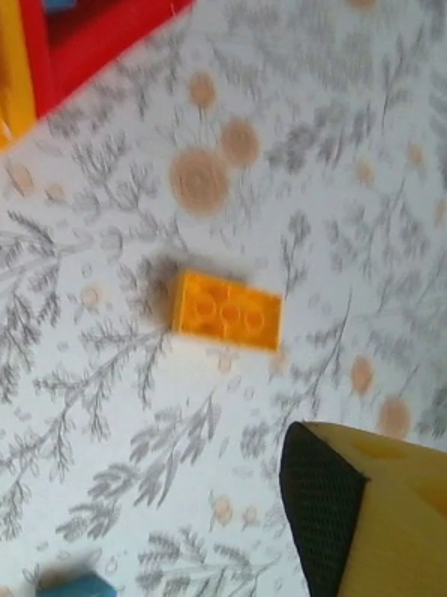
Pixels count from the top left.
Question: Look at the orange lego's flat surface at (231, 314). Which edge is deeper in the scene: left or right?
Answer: Right.

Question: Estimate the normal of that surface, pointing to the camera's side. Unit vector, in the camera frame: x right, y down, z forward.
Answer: [0.58, -0.04, -0.81]

